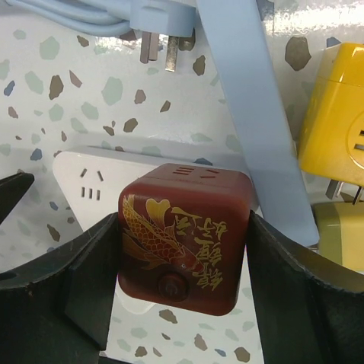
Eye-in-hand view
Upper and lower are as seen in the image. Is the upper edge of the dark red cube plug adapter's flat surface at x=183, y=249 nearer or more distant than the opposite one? Nearer.
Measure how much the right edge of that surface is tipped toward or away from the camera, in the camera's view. 15° toward.
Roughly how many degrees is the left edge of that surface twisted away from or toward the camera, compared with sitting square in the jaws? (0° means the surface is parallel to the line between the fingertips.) 13° away.
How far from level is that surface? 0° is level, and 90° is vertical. 8°.
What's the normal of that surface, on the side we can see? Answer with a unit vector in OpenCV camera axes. [-0.23, 0.24, -0.94]
